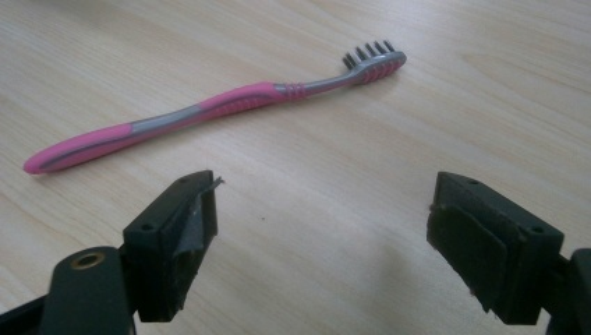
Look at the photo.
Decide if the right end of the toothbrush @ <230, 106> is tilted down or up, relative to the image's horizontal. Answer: up
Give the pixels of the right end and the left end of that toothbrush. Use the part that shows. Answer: <406, 59> and <21, 163>
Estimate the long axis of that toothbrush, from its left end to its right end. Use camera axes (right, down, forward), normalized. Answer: x=0.94, y=-0.29, z=0.15
